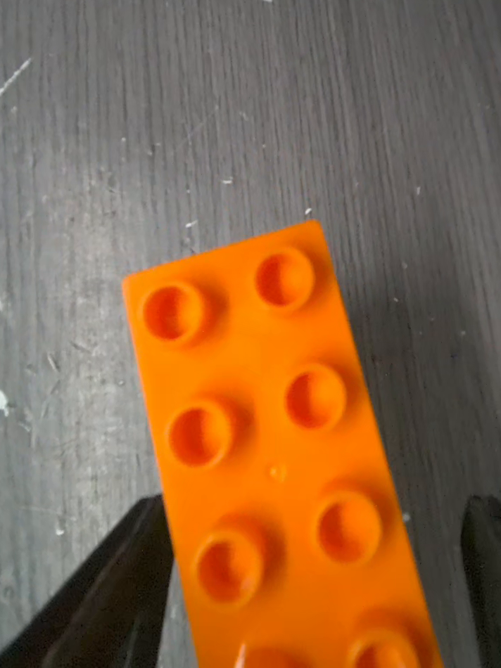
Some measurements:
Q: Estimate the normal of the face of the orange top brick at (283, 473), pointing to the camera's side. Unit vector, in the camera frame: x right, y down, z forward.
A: [-0.17, -0.03, -0.98]
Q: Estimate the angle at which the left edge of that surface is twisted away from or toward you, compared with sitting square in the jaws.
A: 0°
